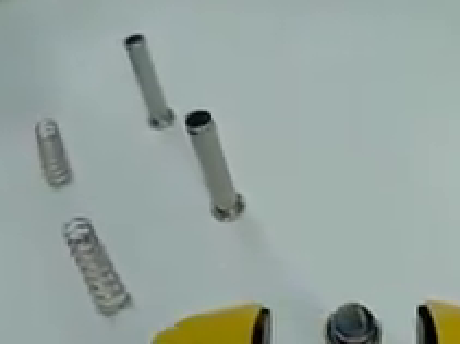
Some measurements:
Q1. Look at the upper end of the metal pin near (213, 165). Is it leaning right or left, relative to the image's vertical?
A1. Left.

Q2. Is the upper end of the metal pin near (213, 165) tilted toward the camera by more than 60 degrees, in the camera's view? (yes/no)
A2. No.

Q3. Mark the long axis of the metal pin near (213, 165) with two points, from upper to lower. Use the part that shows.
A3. (196, 111) and (232, 220)

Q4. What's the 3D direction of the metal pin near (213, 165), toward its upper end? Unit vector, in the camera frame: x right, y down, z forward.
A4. x=-0.20, y=-0.67, z=-0.72

